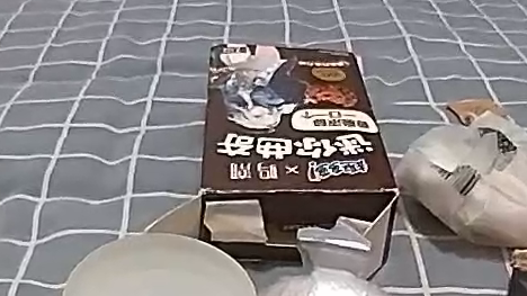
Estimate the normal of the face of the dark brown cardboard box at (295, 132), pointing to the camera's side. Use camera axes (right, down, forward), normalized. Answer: [0.02, -0.82, -0.57]
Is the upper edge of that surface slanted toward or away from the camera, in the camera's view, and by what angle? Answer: away from the camera by 57 degrees
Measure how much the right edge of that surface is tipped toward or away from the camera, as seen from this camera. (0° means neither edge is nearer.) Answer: away from the camera by 5 degrees
